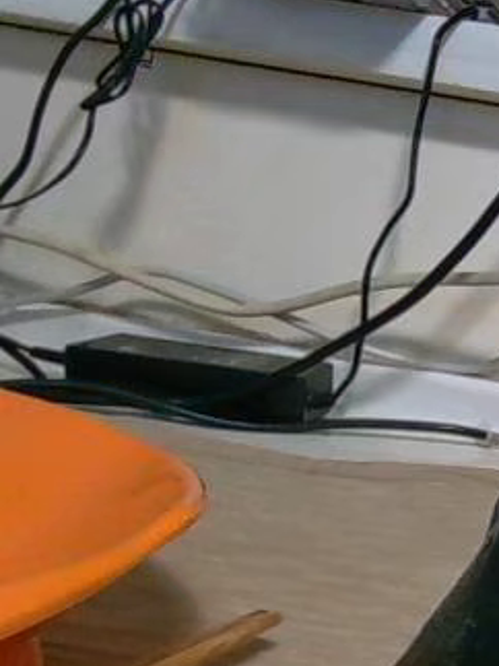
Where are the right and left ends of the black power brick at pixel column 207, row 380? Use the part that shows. column 329, row 408 and column 66, row 347
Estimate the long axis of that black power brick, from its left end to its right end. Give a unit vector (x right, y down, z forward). x=0.89, y=0.21, z=-0.41
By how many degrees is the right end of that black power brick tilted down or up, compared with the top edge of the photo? down by 13 degrees
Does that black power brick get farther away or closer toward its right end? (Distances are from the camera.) closer
